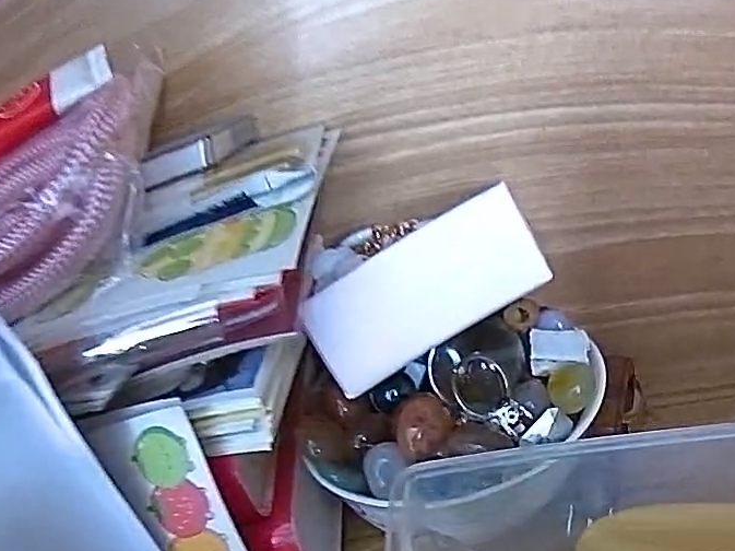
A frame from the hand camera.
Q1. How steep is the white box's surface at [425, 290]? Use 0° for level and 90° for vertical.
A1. 76°.

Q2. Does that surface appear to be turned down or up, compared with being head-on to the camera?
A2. Down.

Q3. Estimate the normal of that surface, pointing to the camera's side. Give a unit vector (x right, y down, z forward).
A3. x=-0.14, y=0.20, z=-0.97

